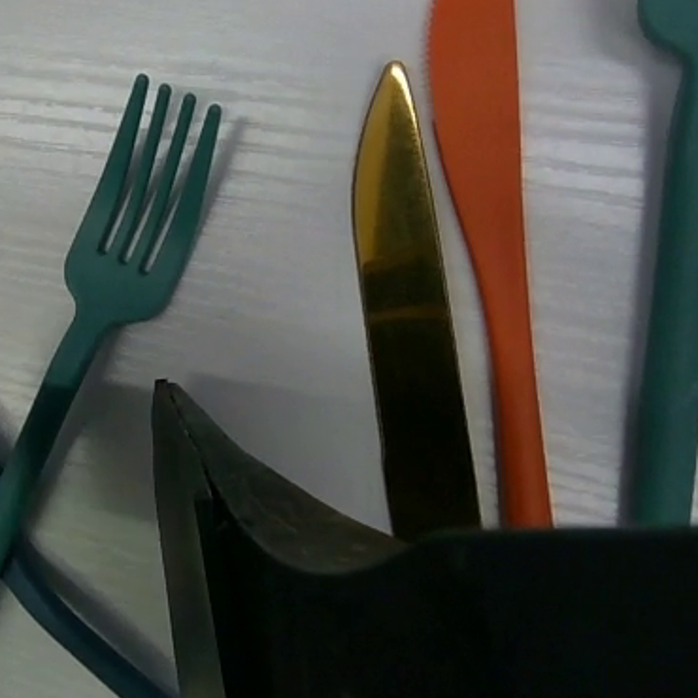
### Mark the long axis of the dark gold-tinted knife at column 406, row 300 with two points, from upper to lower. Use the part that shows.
column 374, row 66 and column 436, row 540

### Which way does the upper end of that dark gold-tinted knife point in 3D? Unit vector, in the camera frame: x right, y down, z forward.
[-0.12, -0.97, -0.20]

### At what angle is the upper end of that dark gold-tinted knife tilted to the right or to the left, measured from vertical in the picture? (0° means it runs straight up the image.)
7° left

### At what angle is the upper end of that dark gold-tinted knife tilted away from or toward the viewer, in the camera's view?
9° toward

